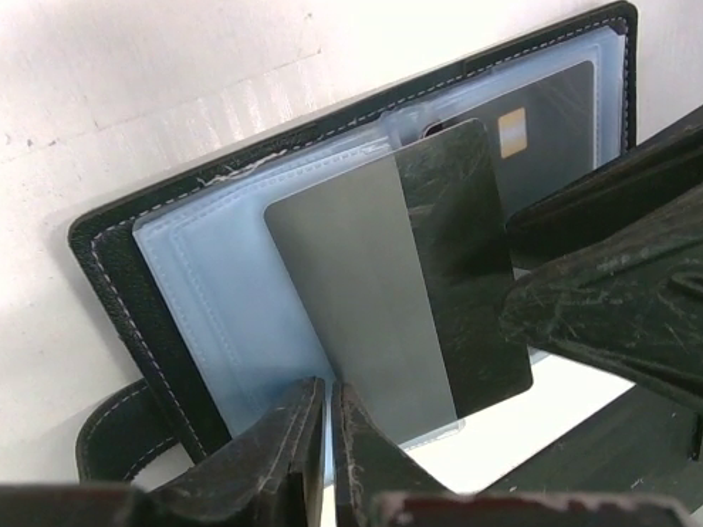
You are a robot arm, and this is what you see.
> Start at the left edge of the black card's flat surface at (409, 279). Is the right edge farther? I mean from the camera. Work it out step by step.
Normal (right, down, forward): [0.30, 0.36, -0.88]
Result: Yes.
